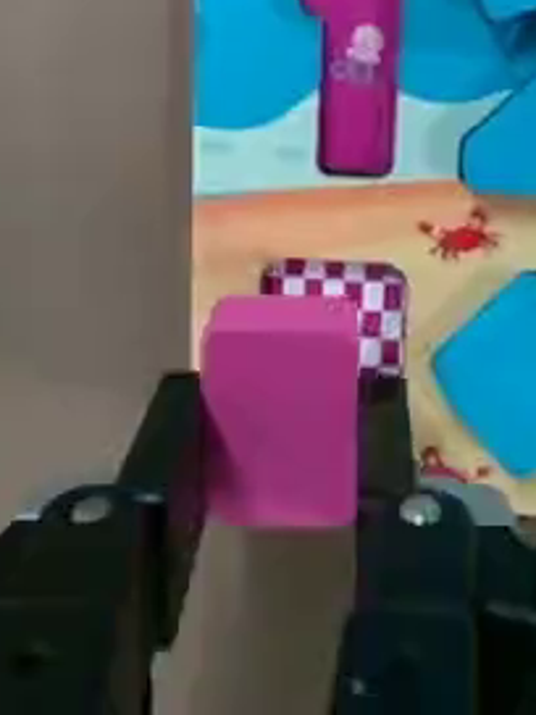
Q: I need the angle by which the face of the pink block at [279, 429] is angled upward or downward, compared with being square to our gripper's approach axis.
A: 0°
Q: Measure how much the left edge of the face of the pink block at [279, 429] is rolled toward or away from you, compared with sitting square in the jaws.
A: toward me by 3°
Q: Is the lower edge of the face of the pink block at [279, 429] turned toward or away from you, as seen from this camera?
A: away from me
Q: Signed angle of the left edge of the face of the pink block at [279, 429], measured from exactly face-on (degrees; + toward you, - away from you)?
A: -1
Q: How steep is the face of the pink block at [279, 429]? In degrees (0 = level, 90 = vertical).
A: 8°
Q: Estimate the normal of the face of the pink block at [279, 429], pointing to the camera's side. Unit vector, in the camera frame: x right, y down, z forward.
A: (-0.03, 0.37, -0.93)
